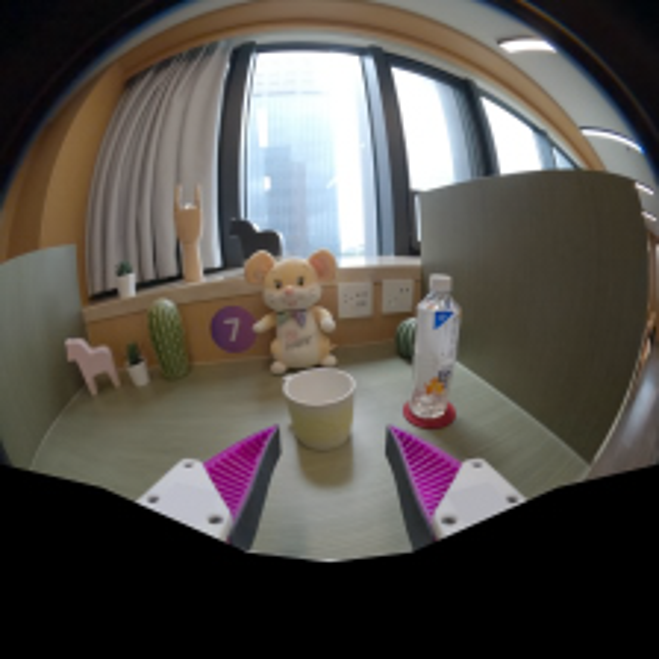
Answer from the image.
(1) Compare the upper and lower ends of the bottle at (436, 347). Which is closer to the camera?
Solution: Upper
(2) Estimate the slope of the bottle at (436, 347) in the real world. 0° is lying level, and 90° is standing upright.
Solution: 85°
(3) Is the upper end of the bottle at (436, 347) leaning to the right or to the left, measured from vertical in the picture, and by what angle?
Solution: Right by 6°
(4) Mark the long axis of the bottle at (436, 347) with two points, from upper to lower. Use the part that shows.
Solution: (441, 274) and (425, 419)
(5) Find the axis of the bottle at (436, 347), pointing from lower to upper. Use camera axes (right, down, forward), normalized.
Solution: [-0.02, -0.97, -0.26]
